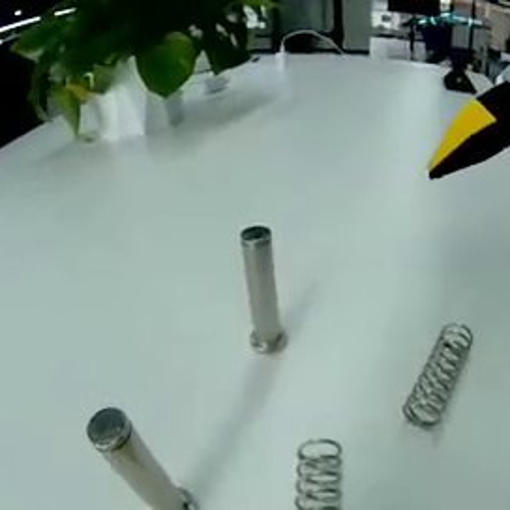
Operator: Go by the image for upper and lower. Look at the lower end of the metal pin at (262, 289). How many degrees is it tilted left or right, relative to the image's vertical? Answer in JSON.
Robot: {"direction": "right", "degrees": 8}
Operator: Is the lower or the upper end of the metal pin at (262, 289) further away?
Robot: lower
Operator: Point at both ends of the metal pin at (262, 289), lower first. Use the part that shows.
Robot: (271, 353) and (254, 226)
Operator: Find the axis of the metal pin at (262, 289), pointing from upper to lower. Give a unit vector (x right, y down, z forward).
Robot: (0.11, 0.83, 0.55)
